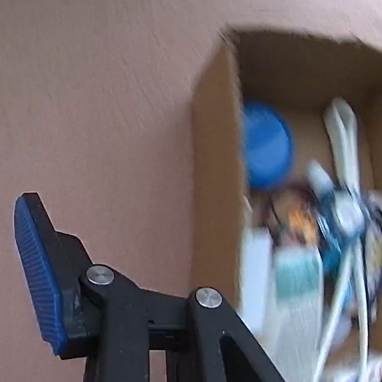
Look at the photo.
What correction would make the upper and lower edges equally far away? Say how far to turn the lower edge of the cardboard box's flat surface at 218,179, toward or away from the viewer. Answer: Turn it 5° away from the viewer
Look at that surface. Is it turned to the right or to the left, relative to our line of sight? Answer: Left
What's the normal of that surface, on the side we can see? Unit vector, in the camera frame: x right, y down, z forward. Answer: x=-0.93, y=-0.04, z=-0.36
